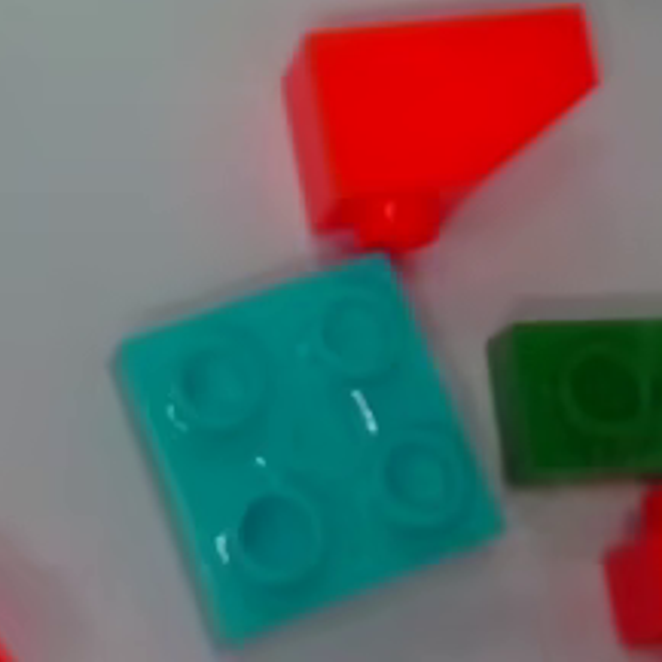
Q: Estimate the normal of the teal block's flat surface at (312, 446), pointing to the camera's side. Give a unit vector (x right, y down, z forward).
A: x=0.20, y=-0.19, z=-0.96
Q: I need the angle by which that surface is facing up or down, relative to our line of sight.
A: Up by 8 degrees
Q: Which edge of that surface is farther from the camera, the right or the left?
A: The right edge
